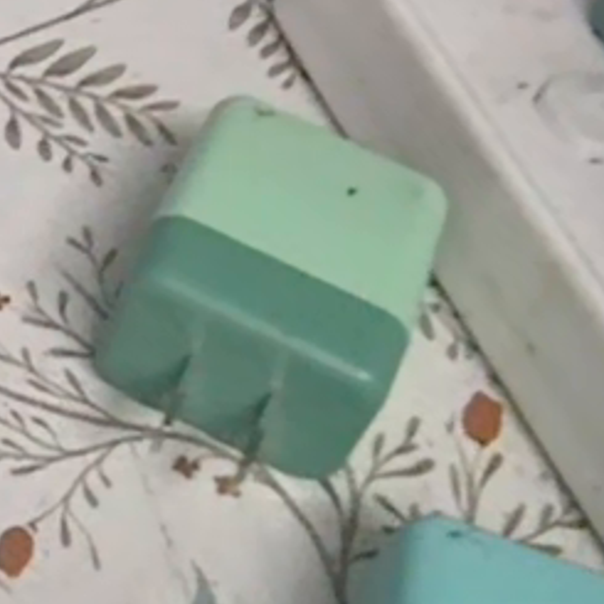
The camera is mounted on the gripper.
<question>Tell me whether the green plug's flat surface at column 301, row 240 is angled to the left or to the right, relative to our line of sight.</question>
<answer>right</answer>
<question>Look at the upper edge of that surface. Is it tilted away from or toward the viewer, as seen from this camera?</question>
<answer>away</answer>
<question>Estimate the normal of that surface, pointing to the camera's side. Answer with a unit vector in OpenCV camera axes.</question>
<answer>x=0.35, y=-0.62, z=-0.70</answer>
